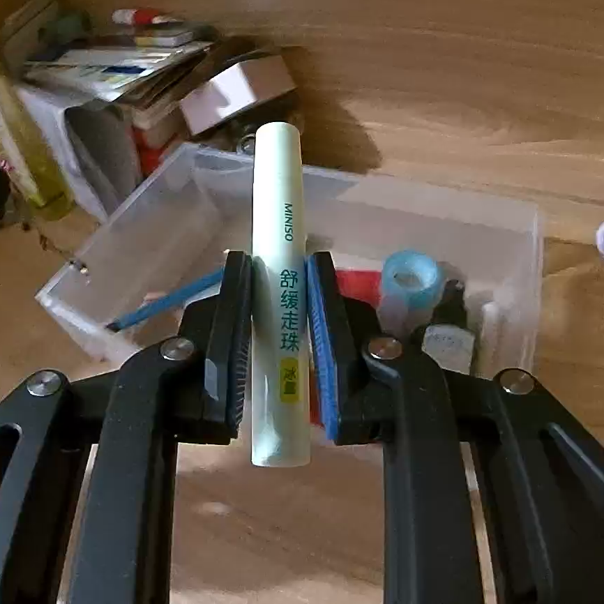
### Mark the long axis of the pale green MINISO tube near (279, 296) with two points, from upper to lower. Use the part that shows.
(280, 122) and (278, 467)

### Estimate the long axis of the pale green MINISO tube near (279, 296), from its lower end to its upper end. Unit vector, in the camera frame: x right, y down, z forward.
(-0.02, -0.97, 0.25)

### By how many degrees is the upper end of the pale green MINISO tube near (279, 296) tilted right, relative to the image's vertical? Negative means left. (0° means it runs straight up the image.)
0

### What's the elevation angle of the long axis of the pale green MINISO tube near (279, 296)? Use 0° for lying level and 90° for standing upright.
20 deg.

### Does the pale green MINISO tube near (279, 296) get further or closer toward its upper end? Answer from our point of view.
Further.

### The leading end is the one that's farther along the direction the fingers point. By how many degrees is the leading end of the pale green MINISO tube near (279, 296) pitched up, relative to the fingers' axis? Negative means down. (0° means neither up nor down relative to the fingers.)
42

